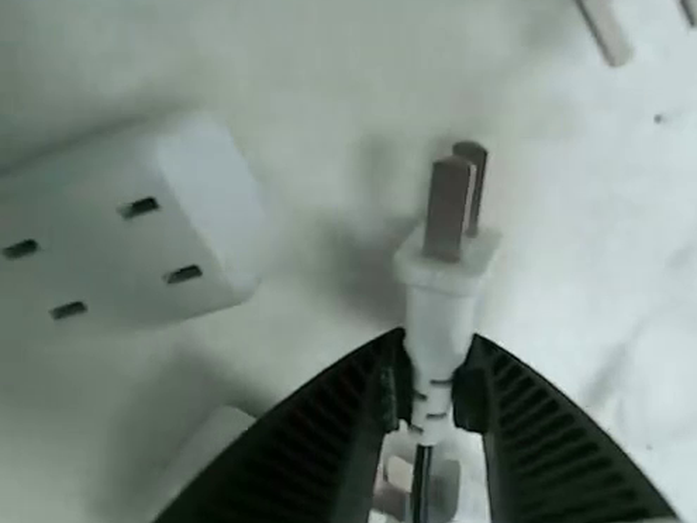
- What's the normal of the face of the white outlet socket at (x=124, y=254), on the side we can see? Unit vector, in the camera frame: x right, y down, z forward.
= [-0.18, 0.48, -0.86]
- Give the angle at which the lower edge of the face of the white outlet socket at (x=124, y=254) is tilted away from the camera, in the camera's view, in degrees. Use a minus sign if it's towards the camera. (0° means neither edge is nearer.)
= 32
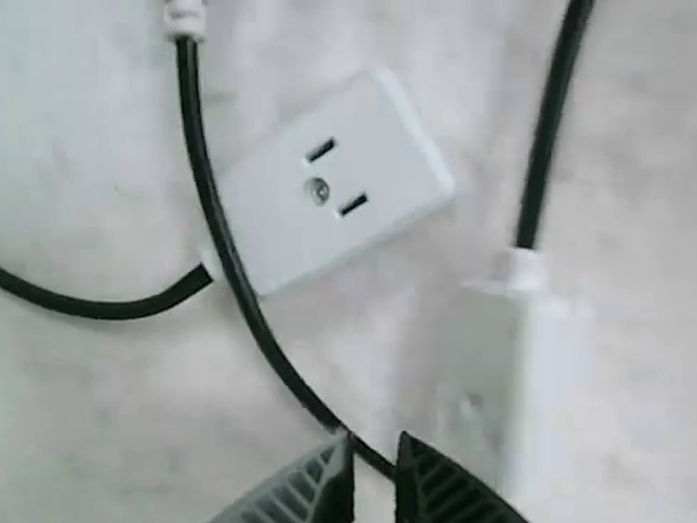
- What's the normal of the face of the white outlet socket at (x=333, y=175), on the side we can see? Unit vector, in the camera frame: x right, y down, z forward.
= [-0.37, 0.13, -0.92]
